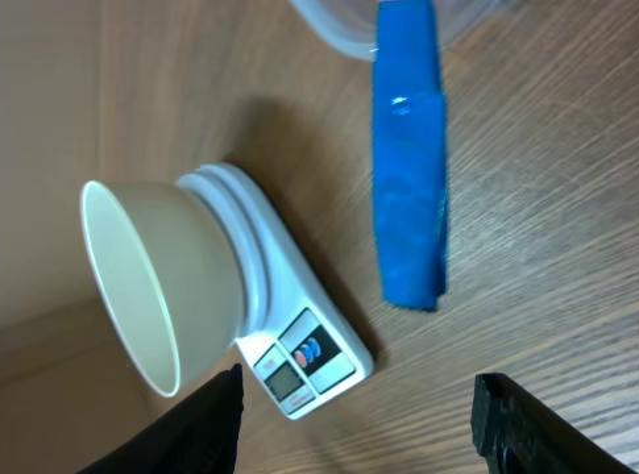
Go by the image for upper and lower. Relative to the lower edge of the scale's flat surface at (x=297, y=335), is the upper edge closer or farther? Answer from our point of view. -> Closer
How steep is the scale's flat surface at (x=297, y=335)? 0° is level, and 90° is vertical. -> 6°
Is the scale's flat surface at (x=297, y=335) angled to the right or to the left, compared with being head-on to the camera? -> Left
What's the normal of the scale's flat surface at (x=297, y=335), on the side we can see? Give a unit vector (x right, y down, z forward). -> (-0.70, 0.37, -0.61)
